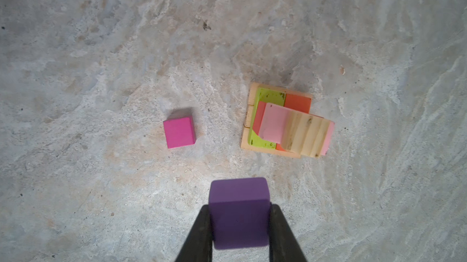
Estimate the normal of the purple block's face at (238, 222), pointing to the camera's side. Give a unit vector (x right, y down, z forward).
(-0.01, 0.34, -0.94)
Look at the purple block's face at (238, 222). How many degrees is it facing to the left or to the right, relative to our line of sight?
Right by 2 degrees.
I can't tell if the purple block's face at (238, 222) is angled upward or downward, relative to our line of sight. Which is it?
Down.
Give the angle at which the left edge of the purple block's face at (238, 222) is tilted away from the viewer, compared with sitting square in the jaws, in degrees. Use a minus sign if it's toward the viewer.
-2
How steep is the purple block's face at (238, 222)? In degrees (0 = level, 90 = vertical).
9 degrees.
